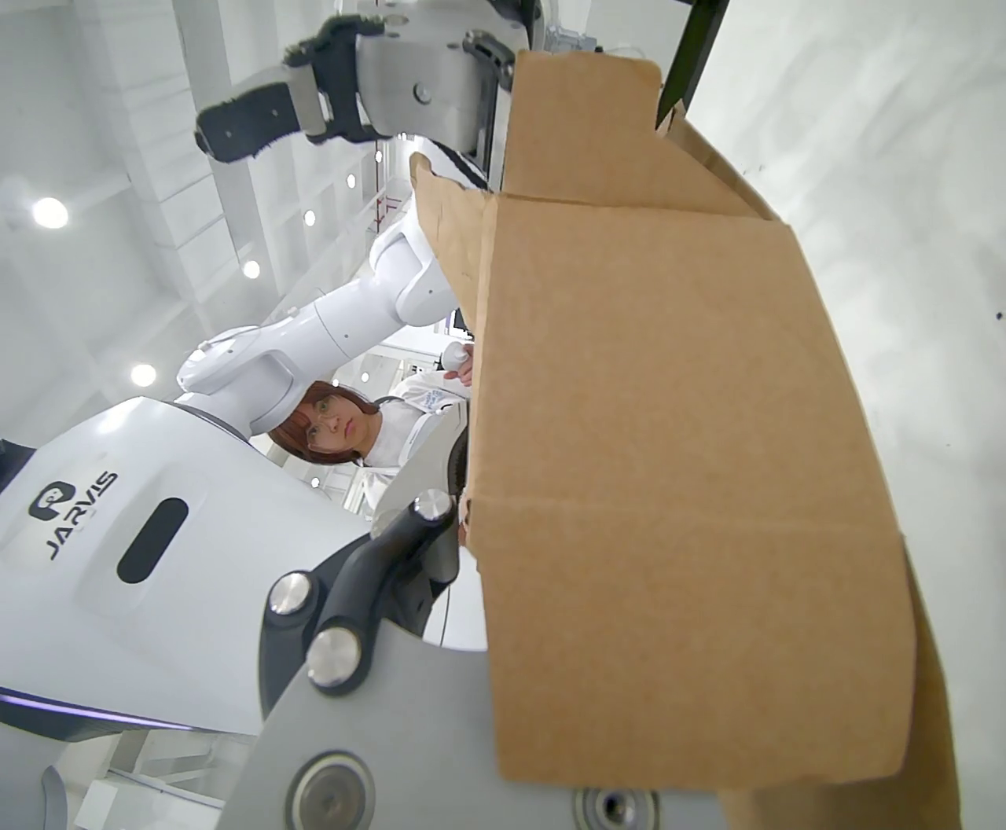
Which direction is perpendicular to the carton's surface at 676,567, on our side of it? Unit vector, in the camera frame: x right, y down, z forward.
[-0.02, -0.31, -0.95]
